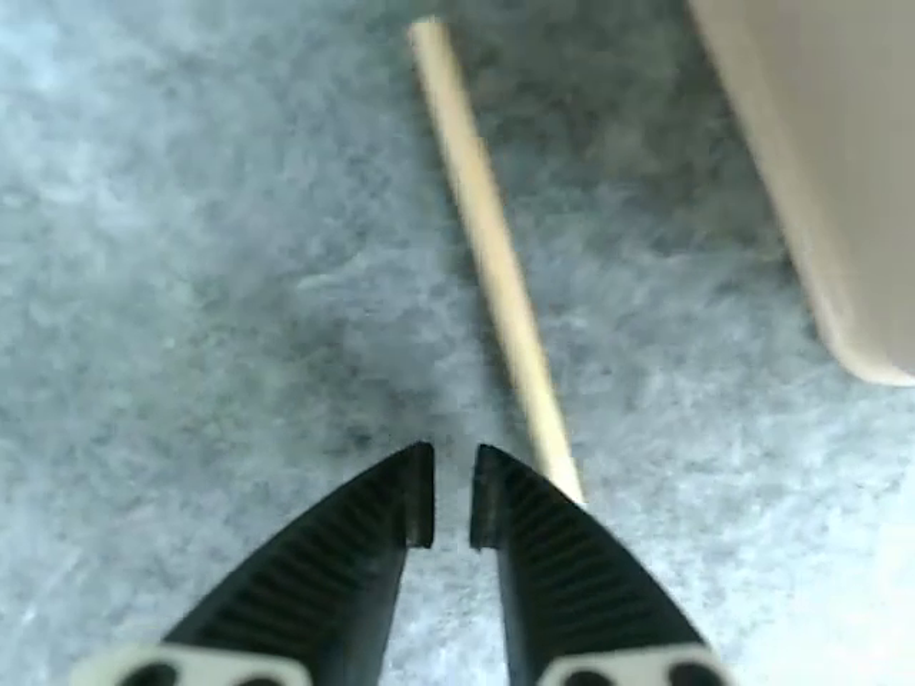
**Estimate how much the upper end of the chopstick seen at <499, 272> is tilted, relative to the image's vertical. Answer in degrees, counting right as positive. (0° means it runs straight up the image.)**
-17

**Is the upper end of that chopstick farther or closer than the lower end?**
closer

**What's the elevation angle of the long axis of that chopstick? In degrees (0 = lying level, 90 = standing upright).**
2°

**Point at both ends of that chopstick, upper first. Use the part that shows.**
<424, 17> and <570, 509>

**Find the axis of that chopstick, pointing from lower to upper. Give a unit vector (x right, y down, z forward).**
x=-0.30, y=-0.90, z=-0.31

